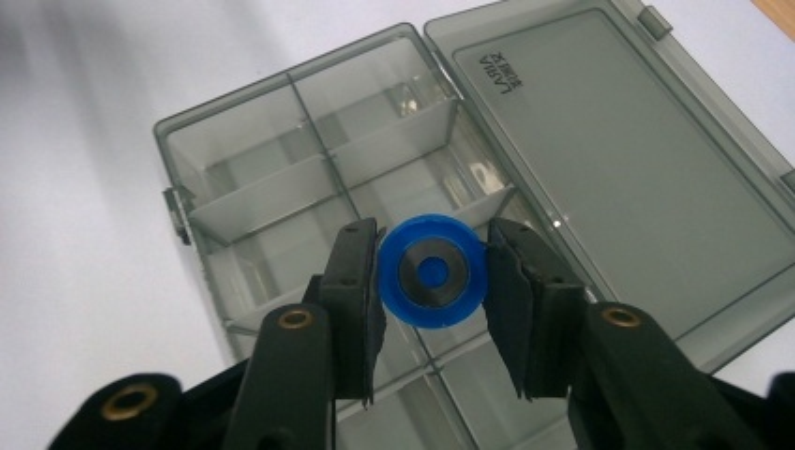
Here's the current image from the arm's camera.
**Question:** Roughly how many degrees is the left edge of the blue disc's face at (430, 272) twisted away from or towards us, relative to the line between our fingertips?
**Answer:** 2 degrees away.

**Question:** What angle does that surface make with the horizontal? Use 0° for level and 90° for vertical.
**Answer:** 21 degrees.

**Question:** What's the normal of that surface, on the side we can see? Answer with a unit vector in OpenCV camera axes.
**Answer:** x=-0.03, y=0.04, z=-1.00

